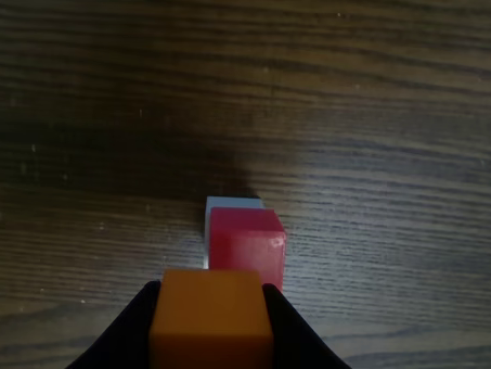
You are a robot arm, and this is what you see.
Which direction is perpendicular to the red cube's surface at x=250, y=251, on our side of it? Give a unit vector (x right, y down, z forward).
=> [0.12, 0.12, -0.98]
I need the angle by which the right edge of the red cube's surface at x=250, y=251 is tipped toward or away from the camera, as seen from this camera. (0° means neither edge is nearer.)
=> 8° away.
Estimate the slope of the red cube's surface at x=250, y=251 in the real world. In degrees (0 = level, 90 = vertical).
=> 5°.
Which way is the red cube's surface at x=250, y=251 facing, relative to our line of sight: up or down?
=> Down.
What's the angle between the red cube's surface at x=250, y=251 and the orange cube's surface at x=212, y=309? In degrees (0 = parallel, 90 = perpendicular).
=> 74°.
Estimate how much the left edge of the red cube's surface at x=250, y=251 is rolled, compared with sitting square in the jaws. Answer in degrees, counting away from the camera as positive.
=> -5
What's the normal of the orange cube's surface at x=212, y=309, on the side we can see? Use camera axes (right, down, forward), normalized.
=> [0.08, -0.92, -0.37]
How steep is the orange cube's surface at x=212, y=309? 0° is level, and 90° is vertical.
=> 79°.
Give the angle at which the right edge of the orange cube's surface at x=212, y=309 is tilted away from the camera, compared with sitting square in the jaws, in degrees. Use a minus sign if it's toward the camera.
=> 3
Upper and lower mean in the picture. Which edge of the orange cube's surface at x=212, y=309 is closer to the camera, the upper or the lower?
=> Lower.
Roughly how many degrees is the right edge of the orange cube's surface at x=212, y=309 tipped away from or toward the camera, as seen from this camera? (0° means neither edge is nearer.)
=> 4° away.
